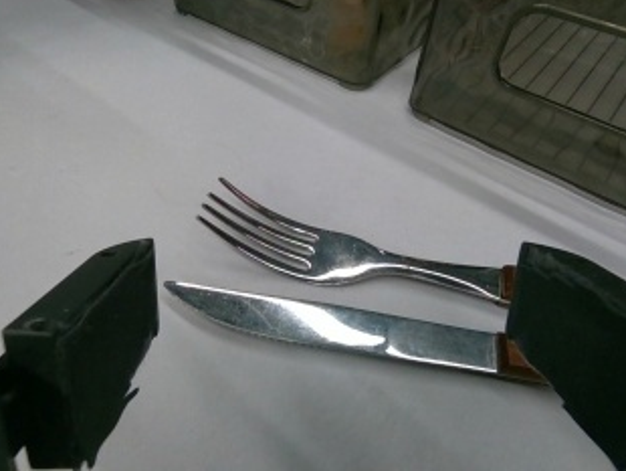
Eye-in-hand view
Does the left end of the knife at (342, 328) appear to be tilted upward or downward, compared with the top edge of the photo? Up
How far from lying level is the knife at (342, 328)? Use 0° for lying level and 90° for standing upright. 1 degree
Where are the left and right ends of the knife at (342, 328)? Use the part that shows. (161, 296) and (547, 364)
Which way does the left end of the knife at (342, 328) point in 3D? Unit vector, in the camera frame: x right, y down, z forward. (-0.98, -0.14, 0.10)
